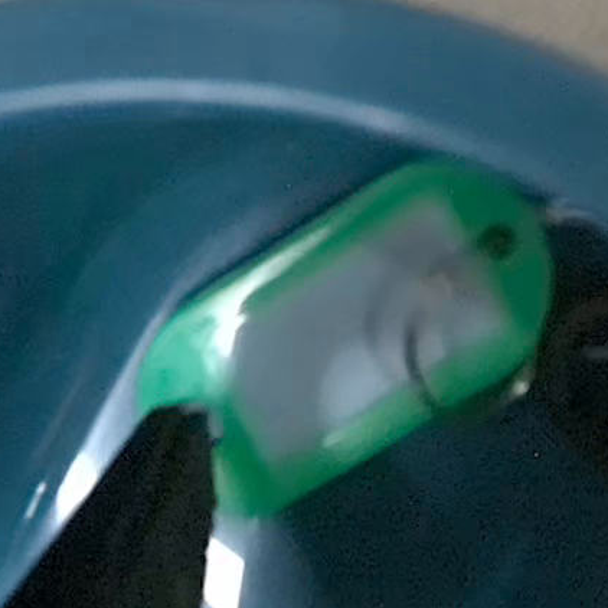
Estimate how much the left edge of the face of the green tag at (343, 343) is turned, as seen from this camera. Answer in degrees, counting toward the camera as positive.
-10
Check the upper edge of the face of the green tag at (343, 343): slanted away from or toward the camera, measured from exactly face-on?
Toward the camera
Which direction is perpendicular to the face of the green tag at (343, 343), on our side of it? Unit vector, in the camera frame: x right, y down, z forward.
x=-0.20, y=0.23, z=-0.95
